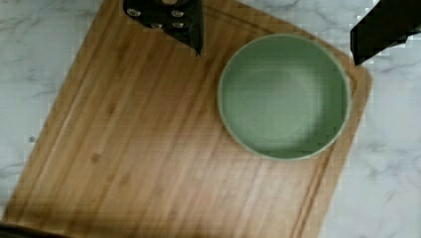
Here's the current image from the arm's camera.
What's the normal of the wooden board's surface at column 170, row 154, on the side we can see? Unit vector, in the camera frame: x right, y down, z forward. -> (-0.03, -0.09, -1.00)
